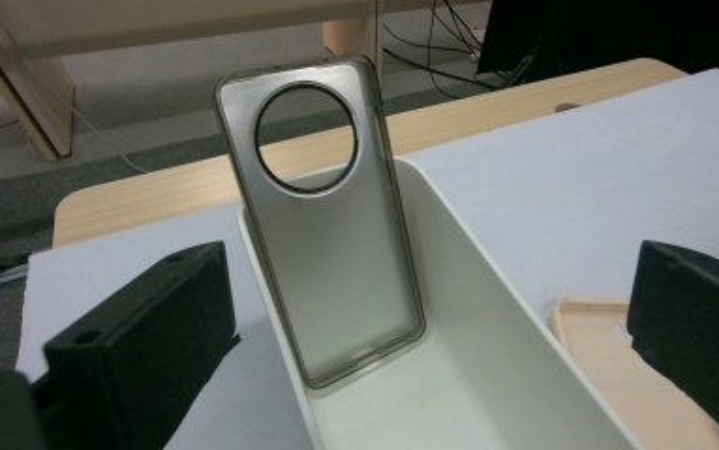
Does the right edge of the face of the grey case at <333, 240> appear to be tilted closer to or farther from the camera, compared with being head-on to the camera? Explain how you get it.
Normal (right, down, forward): (0.39, 0.18, -0.90)
Result: farther
